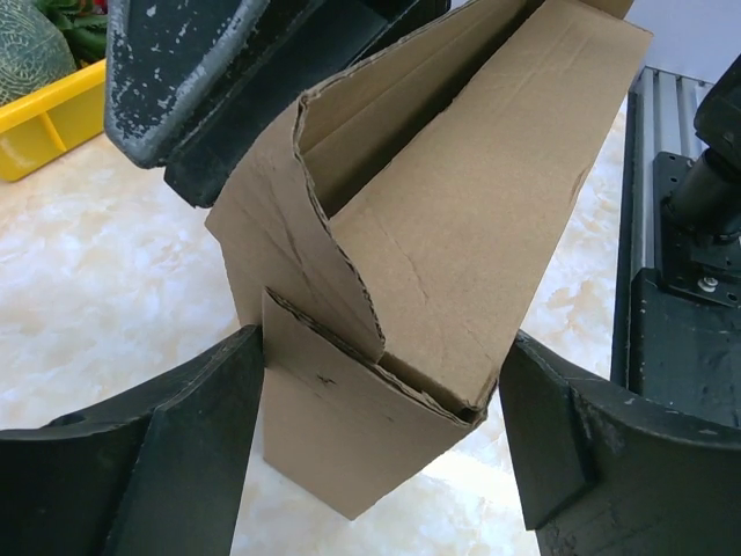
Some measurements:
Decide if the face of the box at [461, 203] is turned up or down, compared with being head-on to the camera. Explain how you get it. Normal (right, down, forward): [0.13, -0.56, -0.82]
Result: up
